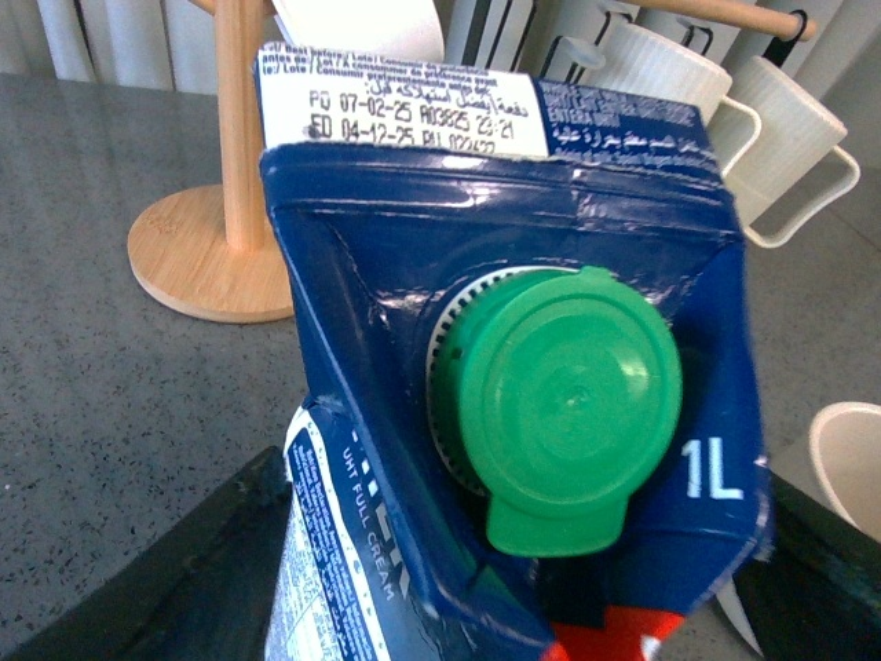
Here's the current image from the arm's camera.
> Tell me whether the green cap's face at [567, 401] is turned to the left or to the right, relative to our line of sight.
right
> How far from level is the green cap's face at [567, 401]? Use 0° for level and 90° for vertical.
48 deg
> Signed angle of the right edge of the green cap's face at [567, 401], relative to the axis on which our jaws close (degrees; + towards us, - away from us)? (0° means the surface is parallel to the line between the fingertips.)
-14
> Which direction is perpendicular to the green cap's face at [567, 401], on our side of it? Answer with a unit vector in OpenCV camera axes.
x=0.25, y=0.05, z=-0.97
